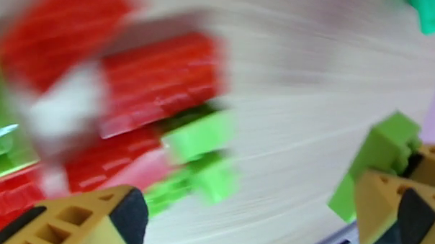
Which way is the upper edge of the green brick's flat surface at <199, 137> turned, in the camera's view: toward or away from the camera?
Toward
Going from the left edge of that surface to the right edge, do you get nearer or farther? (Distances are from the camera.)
Farther
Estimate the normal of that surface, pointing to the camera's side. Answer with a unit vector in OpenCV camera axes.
(0.52, 0.42, -0.75)
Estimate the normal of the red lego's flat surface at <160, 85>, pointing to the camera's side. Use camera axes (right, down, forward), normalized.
(0.49, 0.40, -0.77)
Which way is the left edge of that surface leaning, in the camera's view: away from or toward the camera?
Toward
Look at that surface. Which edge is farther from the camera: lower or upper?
Lower
